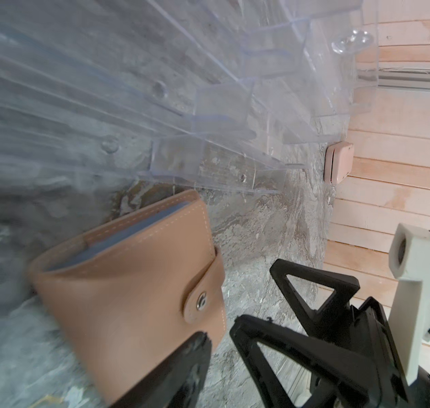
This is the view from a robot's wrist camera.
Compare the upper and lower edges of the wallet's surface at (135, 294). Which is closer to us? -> Upper.
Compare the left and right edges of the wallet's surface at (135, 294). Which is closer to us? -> Left.
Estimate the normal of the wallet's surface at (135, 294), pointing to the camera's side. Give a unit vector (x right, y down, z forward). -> [0.73, 0.20, -0.65]
